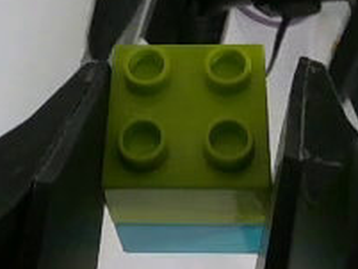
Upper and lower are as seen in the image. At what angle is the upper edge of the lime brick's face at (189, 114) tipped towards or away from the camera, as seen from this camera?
22° away
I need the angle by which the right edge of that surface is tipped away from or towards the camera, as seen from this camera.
1° towards
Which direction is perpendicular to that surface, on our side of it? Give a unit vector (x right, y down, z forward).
[-0.03, -0.34, -0.94]
